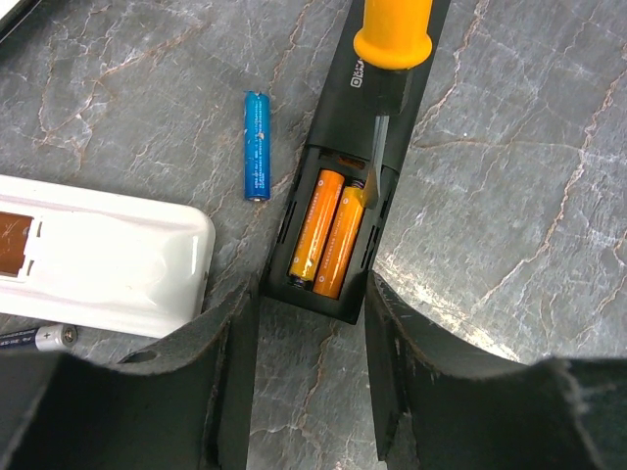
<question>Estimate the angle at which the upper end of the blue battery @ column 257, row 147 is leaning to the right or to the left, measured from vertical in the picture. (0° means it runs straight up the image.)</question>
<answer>0°</answer>
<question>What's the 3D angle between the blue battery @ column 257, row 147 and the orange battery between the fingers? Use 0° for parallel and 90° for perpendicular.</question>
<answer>19°</answer>
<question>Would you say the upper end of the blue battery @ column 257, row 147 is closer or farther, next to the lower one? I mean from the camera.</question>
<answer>farther</answer>
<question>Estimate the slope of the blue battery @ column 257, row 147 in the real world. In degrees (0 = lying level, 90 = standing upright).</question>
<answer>1°</answer>
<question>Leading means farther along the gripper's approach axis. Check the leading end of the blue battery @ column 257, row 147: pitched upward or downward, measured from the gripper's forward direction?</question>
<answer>up</answer>
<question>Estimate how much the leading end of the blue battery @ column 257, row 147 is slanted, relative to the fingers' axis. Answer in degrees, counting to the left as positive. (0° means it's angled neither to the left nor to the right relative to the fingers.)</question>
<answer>1</answer>
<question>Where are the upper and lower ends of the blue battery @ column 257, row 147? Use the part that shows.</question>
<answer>column 256, row 91 and column 257, row 200</answer>
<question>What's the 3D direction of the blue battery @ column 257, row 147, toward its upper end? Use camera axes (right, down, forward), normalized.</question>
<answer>(-0.02, -0.99, 0.11)</answer>
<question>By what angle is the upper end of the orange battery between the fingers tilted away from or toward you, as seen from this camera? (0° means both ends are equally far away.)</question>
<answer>7° away</answer>
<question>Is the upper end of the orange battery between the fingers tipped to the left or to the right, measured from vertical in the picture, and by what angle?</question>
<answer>18° right</answer>
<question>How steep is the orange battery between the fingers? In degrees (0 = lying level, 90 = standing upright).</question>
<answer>1°</answer>
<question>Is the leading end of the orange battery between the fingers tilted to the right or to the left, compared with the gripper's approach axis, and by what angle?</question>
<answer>21° right</answer>
